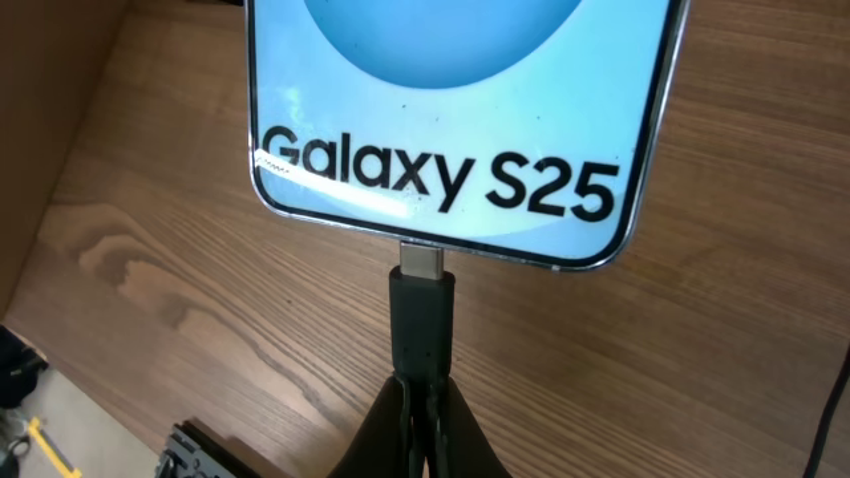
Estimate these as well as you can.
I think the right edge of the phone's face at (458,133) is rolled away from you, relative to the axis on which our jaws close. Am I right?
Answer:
nope
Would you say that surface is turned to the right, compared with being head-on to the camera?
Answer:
nope
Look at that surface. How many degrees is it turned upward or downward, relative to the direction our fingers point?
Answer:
10 deg upward
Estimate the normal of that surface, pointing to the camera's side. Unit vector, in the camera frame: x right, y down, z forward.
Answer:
x=-0.35, y=0.23, z=-0.91
